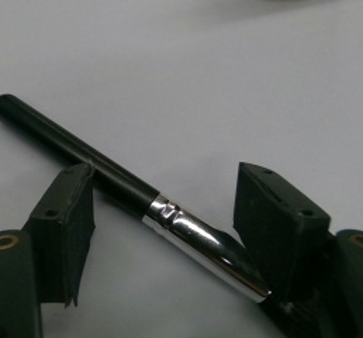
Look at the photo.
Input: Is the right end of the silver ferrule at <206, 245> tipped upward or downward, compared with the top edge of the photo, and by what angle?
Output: Down by 37 degrees
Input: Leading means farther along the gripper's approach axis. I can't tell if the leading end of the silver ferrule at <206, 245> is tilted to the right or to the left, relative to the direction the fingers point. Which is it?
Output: Left
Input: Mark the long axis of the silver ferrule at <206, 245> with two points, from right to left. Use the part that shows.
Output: <269, 292> and <150, 204>
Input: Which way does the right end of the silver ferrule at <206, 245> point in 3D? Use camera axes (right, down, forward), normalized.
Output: [0.82, 0.57, -0.12]
